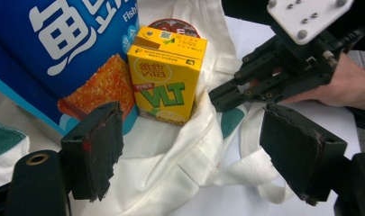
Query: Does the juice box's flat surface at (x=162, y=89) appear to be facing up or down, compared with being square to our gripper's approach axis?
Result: Down
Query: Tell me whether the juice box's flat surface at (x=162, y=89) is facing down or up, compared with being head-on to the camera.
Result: Down
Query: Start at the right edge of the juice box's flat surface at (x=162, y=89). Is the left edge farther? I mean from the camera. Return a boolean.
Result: True
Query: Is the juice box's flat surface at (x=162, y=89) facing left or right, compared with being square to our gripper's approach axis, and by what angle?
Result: 18 degrees left
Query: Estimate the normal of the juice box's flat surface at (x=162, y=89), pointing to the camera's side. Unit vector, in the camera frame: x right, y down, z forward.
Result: (-0.22, 0.80, -0.56)
